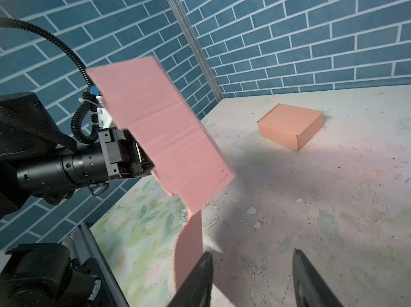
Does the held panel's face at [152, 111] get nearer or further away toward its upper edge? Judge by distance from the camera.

further away

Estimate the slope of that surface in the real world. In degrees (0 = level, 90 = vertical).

62 deg

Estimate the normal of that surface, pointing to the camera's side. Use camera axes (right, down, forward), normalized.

[0.33, -0.25, -0.91]

